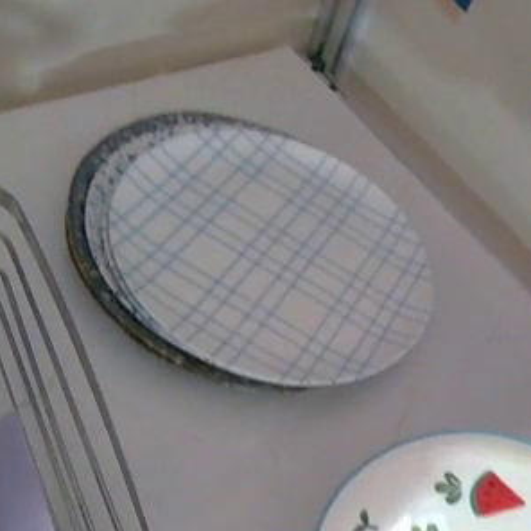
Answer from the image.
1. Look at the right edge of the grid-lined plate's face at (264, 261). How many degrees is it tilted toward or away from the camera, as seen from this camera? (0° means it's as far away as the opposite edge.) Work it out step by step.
Normal (right, down, forward): x=0.22, y=-0.64, z=-0.74
Result: away by 16°
